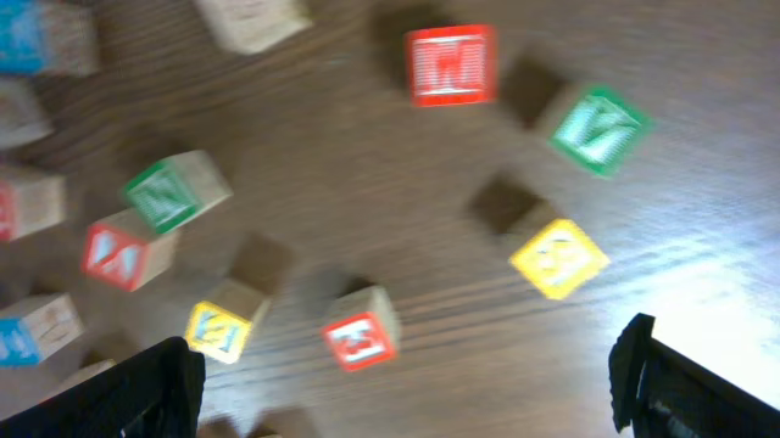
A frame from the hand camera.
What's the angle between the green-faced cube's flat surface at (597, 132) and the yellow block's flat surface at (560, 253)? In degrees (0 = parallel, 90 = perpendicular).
1 degree
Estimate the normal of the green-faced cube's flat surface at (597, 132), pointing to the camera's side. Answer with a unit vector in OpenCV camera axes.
[-0.10, 0.31, -0.95]
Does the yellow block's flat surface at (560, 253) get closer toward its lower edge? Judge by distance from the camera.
no
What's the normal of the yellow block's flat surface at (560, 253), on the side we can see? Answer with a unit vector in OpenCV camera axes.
[-0.10, 0.32, -0.94]
